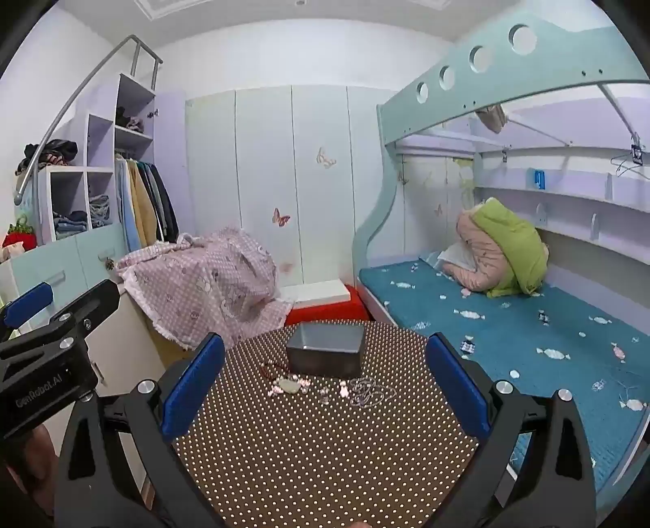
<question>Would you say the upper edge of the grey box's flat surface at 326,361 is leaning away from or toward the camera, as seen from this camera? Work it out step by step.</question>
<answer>Normal (right, down, forward): (-0.25, 0.28, -0.93)
Result: toward</answer>
